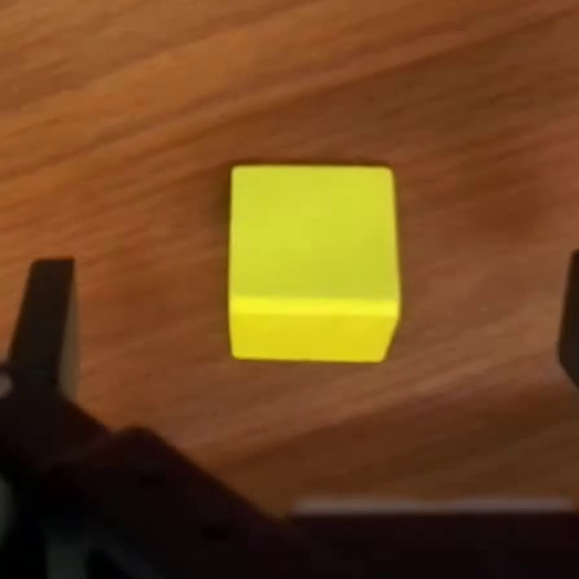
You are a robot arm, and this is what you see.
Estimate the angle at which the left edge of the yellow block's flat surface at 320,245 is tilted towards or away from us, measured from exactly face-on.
Towards by 2 degrees.
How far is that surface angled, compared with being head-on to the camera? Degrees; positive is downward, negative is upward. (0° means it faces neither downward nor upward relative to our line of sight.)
-26
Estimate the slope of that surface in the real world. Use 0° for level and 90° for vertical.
48 degrees.
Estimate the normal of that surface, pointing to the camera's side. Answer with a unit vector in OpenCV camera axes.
[0.00, -0.40, -0.92]
